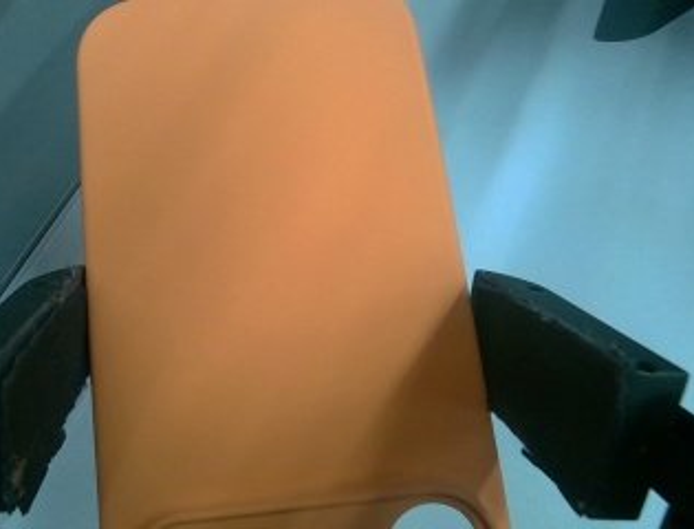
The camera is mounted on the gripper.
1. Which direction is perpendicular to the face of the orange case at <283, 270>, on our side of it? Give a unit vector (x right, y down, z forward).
[0.21, -0.18, -0.96]
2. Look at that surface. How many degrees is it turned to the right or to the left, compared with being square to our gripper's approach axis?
to the left by 1°
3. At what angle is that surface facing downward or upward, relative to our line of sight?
upward by 10°
